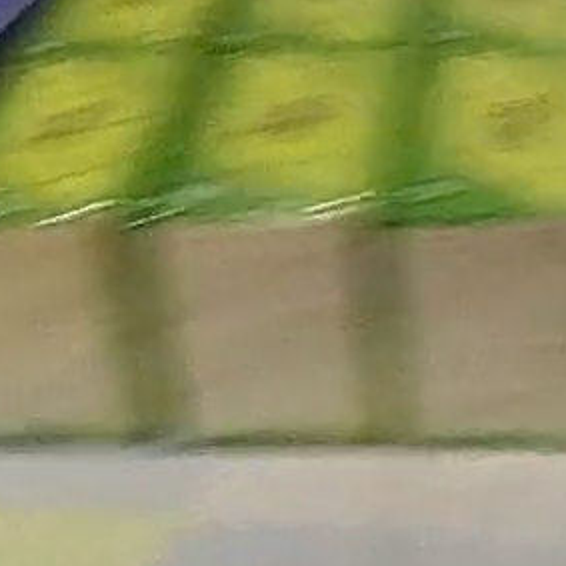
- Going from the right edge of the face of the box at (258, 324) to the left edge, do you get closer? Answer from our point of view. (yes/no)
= no
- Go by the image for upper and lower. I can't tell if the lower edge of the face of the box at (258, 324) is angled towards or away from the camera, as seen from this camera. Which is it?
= away
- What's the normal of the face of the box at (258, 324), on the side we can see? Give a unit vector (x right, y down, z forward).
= [-0.12, 0.53, -0.84]
